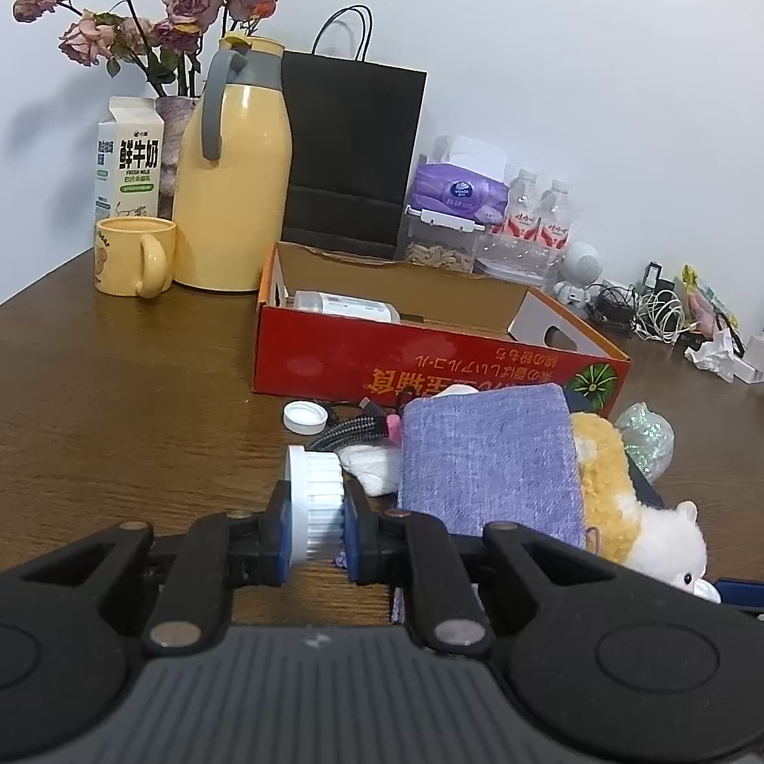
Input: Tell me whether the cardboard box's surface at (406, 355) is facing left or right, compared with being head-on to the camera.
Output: right
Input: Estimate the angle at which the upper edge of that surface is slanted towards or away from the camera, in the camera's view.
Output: 28° towards the camera
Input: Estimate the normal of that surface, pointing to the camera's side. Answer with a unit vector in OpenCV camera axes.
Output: x=0.15, y=0.51, z=-0.85
